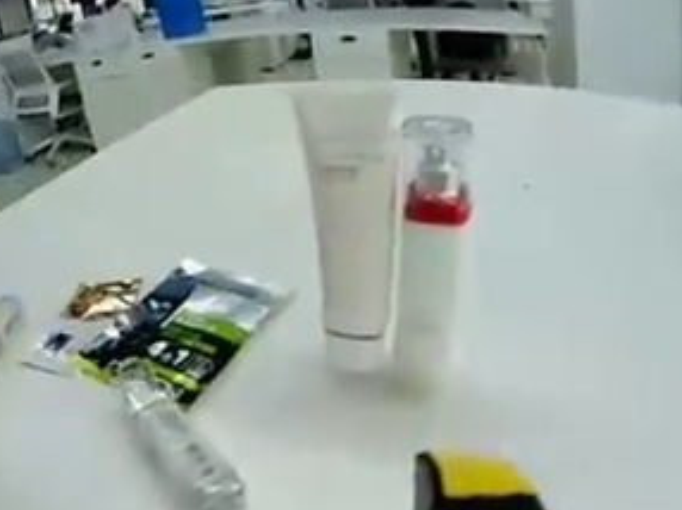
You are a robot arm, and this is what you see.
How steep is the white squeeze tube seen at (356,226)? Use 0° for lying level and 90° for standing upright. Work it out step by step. Ends: lower (357,370); upper (343,83)
Axis, upper to lower (right, down, forward): x=0.05, y=0.89, z=0.46
Up: x=-0.02, y=-0.86, z=-0.51
Result: 86 degrees
